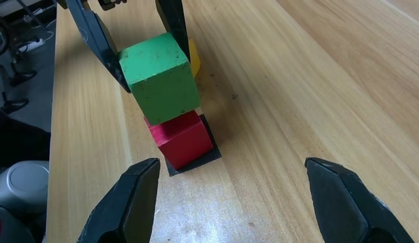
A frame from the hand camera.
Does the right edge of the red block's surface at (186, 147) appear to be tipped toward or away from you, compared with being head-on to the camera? away
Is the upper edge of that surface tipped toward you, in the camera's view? yes
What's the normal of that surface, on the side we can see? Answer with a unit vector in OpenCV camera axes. [0.42, 0.58, -0.70]
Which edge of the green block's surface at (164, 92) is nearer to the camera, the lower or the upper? upper
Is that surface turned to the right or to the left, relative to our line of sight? right
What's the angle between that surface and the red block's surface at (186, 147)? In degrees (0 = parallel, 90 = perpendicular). 6°
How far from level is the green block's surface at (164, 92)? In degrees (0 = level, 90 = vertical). 84°
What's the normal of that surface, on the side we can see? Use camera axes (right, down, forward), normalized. [0.32, 0.61, -0.73]
